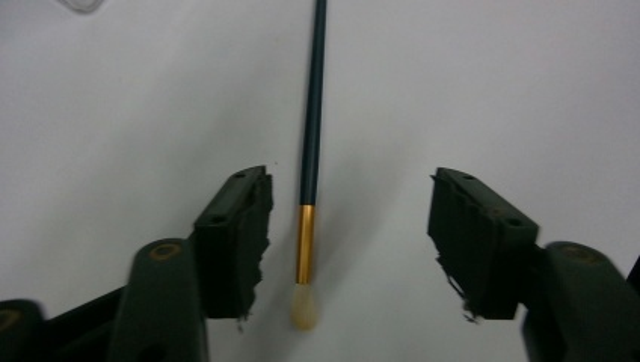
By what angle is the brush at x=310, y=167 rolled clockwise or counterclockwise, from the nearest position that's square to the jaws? 4° clockwise
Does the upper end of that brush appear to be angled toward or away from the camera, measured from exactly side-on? away from the camera
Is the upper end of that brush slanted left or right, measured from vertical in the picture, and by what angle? 4° right
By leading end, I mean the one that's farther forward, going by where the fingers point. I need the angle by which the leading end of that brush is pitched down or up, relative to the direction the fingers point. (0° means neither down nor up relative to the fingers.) 67° up
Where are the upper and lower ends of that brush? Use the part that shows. x=321, y=0 and x=299, y=329
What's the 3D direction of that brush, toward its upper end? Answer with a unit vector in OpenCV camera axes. (0.06, -0.99, 0.10)
